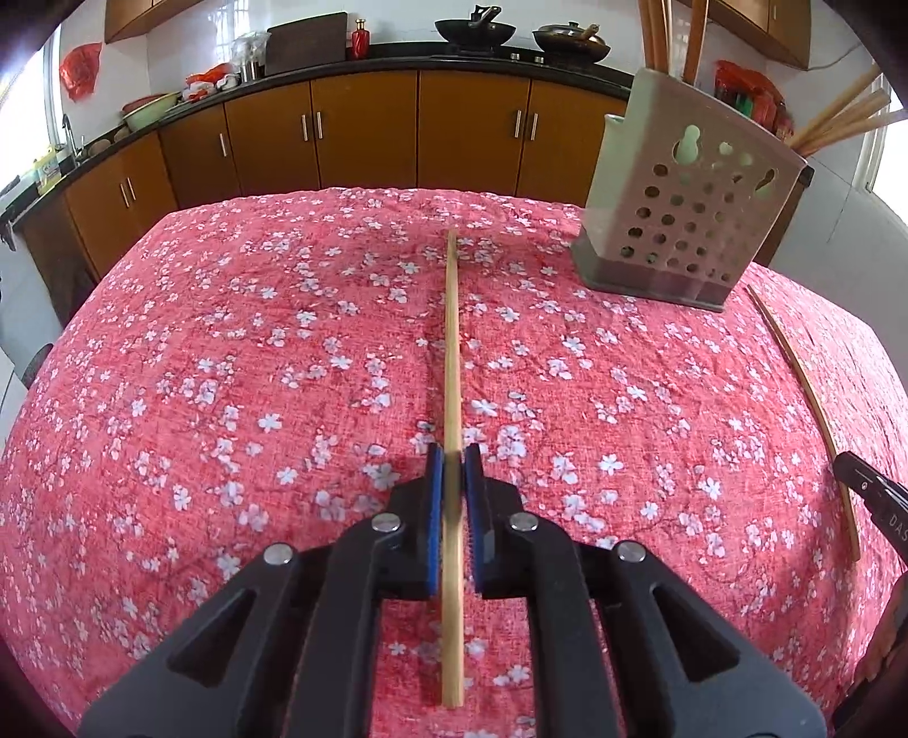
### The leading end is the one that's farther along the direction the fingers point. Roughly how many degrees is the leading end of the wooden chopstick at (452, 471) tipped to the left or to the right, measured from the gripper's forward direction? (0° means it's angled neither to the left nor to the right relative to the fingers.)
0 degrees.

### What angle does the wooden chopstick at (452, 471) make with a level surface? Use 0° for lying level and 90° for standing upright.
0 degrees.

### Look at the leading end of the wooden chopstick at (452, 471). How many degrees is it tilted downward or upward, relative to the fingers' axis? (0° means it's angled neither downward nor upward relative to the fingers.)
36 degrees up.

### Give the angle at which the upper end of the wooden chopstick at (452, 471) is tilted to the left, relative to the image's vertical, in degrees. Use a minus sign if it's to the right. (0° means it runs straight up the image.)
0

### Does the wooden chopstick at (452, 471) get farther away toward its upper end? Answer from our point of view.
Yes.

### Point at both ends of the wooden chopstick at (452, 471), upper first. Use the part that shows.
(452, 229) and (452, 708)

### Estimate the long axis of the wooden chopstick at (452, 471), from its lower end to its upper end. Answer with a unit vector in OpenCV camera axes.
(0.00, -0.78, 0.63)

